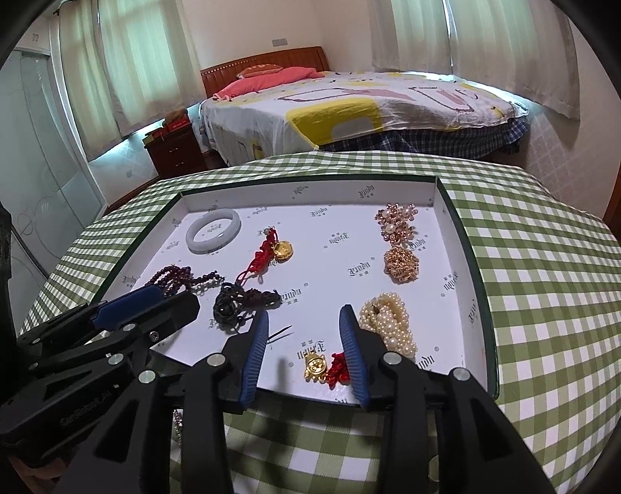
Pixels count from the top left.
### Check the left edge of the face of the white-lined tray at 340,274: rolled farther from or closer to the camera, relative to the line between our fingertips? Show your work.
Normal (right, down, forward): [-0.16, -0.72, -0.68]
Line between the fingertips: [1.00, 0.00, 0.04]
Result: farther from the camera

